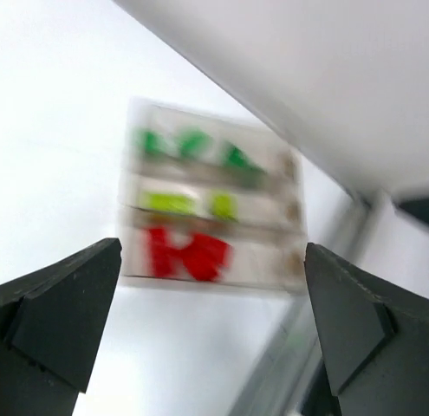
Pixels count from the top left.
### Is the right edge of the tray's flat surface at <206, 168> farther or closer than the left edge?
farther

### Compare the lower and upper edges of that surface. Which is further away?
the upper edge

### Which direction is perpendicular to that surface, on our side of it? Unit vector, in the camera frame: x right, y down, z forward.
x=0.31, y=-0.40, z=-0.86

